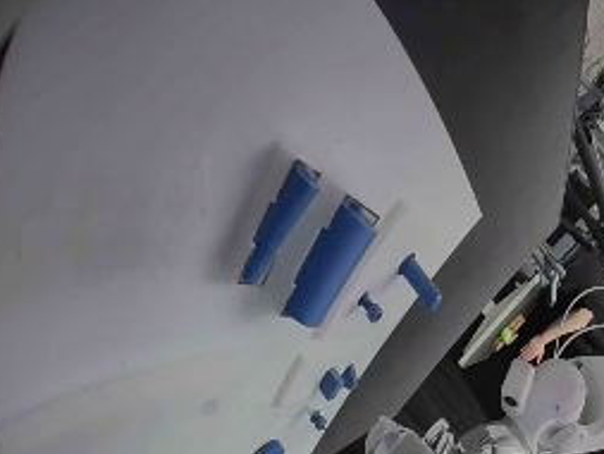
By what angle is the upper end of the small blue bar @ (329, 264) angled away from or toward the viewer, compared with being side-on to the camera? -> 18 degrees toward the viewer
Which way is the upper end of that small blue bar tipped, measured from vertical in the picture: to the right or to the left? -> to the right
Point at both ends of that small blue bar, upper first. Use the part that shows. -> (366, 207) and (296, 323)
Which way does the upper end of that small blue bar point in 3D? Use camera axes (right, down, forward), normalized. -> x=0.52, y=-0.81, z=-0.27
